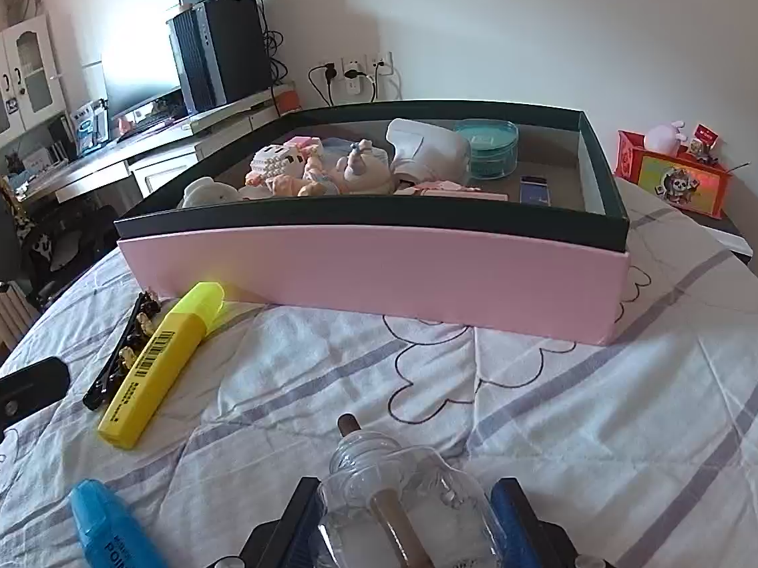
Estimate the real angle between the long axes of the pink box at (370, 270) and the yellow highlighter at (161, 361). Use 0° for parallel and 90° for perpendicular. 83 deg.
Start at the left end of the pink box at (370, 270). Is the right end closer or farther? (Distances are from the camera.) Closer.
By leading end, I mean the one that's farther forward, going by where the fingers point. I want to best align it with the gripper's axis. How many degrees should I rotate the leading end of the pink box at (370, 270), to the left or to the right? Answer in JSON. {"turn": "right", "degrees": 74}
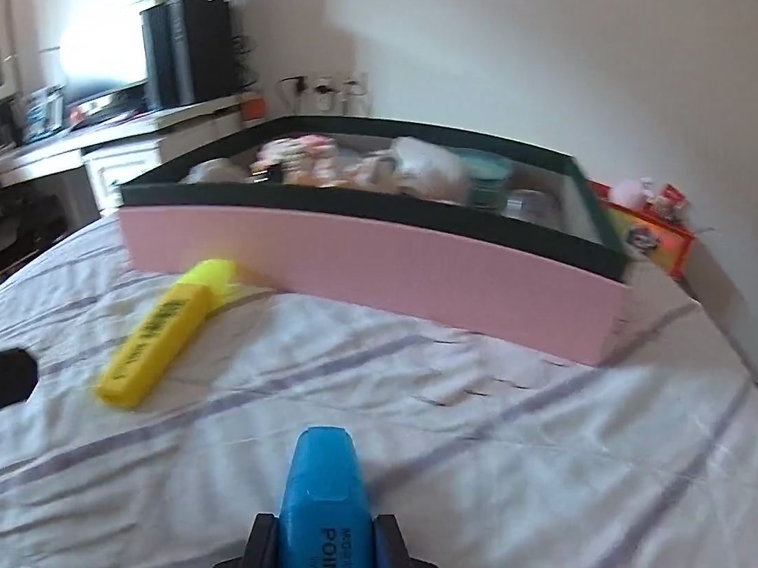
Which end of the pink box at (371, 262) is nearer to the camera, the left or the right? The right end.
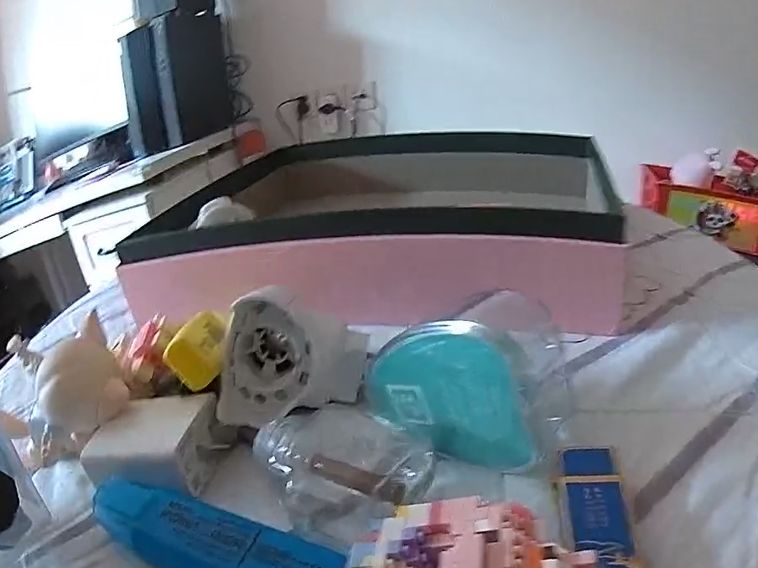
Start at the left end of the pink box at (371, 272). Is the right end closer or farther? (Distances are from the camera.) Closer.
